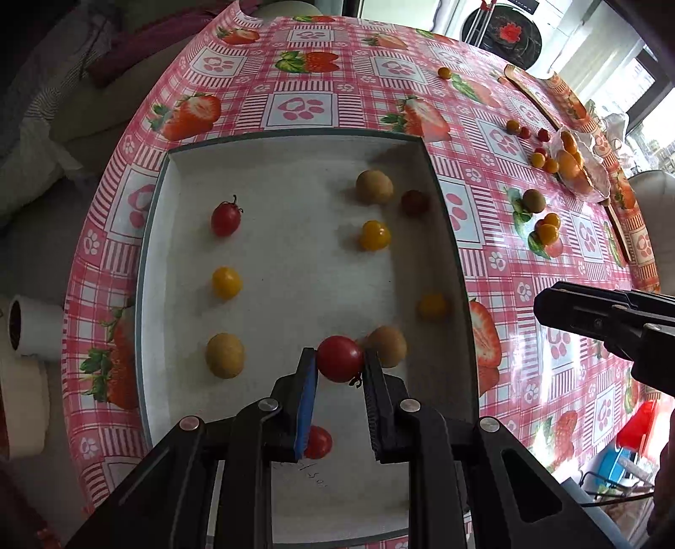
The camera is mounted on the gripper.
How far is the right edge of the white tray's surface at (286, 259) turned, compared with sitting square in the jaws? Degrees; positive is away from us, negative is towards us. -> 5
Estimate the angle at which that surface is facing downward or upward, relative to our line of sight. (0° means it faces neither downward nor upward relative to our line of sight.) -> up by 20 degrees
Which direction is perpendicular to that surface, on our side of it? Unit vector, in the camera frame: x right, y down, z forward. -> (0.09, -0.29, -0.95)
